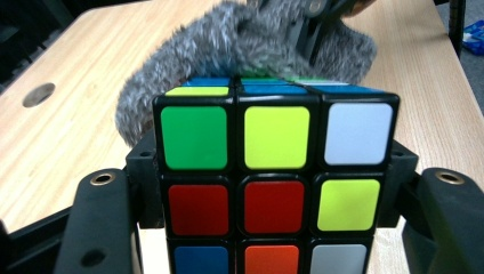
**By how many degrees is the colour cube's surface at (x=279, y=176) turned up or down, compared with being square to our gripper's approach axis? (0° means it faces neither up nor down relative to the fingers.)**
Down by 2 degrees

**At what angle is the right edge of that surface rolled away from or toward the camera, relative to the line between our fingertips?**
0 degrees

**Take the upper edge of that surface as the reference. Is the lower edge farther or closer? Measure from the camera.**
Farther

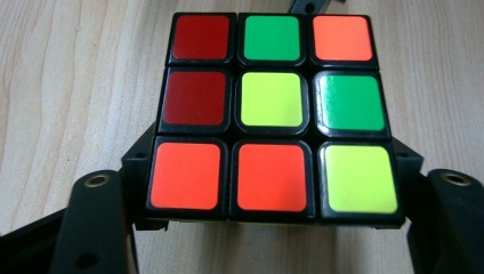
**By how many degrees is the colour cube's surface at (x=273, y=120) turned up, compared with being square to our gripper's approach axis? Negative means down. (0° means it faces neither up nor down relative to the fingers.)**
36

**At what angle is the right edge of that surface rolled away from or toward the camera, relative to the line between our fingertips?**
Toward the camera by 2 degrees

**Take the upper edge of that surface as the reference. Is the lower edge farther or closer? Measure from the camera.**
Closer

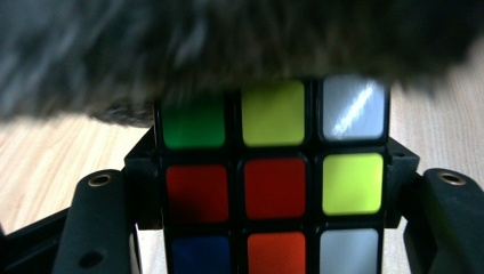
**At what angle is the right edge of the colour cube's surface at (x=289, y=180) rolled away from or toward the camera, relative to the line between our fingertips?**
Toward the camera by 2 degrees

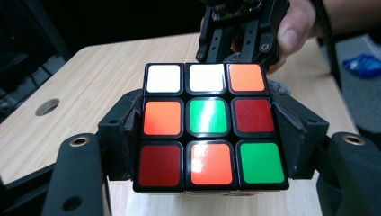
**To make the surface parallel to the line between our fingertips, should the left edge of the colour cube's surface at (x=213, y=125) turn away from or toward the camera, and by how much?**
0 degrees

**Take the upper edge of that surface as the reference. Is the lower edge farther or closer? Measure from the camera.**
Closer

